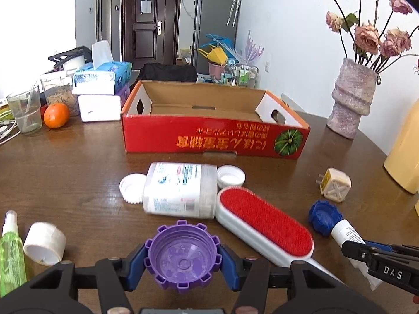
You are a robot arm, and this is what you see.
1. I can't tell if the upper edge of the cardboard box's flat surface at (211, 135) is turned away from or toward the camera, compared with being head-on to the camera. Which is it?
Toward the camera
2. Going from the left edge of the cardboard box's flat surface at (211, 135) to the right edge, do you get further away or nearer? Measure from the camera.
Further away
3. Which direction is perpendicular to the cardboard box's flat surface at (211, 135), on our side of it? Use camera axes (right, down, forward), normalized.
x=0.14, y=0.60, z=-0.79
